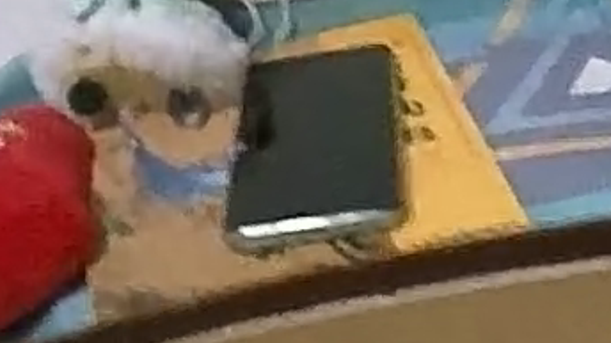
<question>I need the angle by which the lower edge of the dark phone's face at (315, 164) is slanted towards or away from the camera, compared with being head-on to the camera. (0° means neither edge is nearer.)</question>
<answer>towards the camera by 61°</answer>
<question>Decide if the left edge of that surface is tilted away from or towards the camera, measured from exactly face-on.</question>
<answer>away from the camera</answer>
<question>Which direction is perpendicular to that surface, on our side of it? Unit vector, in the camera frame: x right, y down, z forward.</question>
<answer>(-0.15, -0.87, -0.48)</answer>
